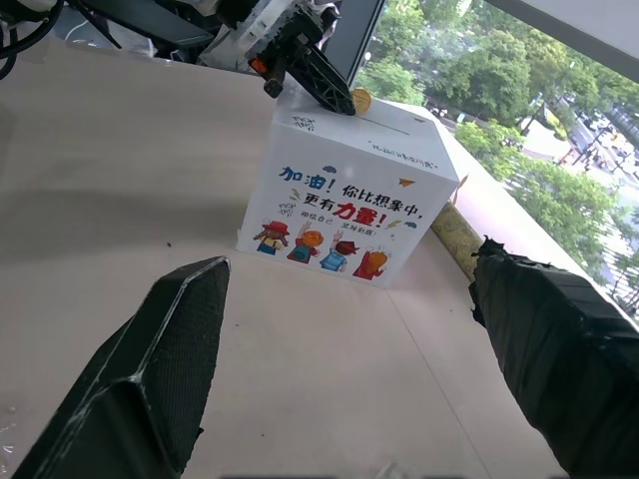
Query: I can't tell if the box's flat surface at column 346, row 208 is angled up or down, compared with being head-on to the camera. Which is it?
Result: down
